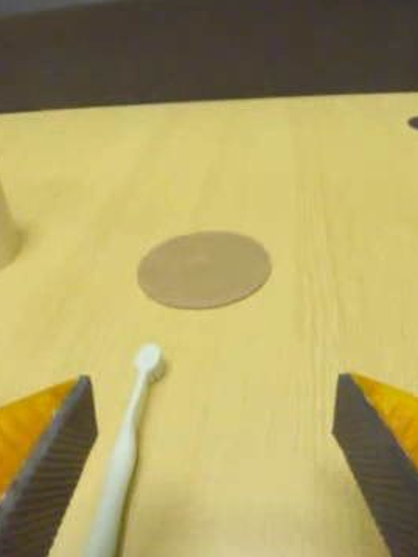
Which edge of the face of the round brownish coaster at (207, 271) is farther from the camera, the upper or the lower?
upper
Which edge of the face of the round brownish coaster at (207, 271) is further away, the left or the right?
left
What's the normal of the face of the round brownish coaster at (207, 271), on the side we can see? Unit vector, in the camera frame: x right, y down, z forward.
[-0.12, -0.76, -0.64]
